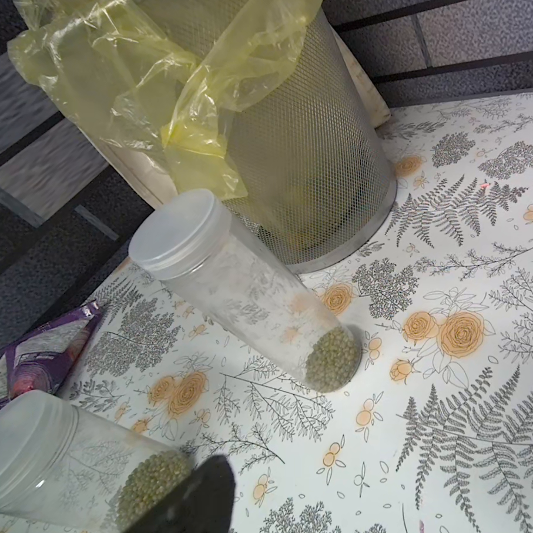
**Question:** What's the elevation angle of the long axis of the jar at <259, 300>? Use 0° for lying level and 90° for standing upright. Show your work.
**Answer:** Ends: right <351, 378>; left <154, 211>
Axis, left to right (right, down, forward): x=0.60, y=0.58, z=0.56
Up: x=-0.58, y=-0.62, z=-0.53
Result: 87°.

